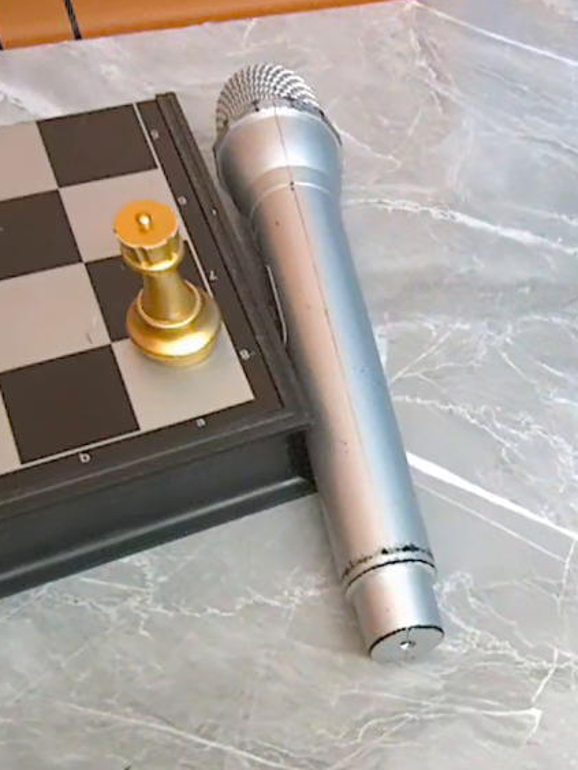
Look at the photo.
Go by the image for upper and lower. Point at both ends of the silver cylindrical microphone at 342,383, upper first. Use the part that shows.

256,64 and 415,656

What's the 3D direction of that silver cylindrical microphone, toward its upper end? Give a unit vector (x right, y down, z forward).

[-0.18, -0.79, 0.59]

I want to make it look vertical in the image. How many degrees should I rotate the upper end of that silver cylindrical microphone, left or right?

turn it 15° right

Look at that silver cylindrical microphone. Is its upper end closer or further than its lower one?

further

